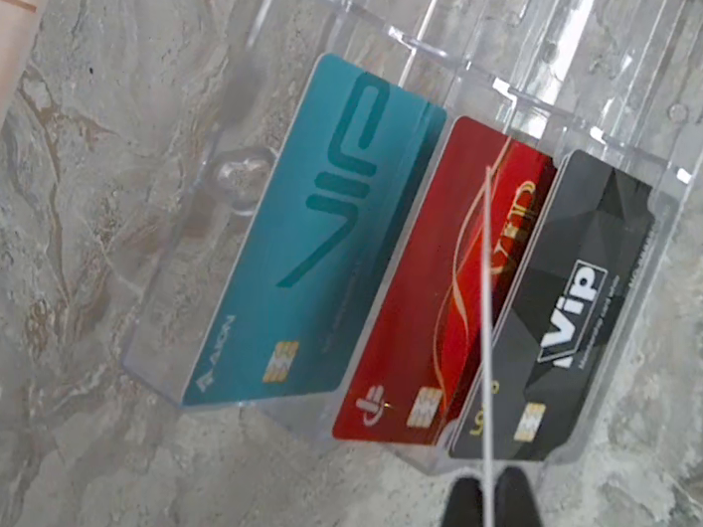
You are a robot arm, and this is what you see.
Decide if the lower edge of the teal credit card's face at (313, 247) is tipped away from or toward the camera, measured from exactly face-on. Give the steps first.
Normal (right, down, forward): [0.60, 0.42, -0.68]
Result: away from the camera

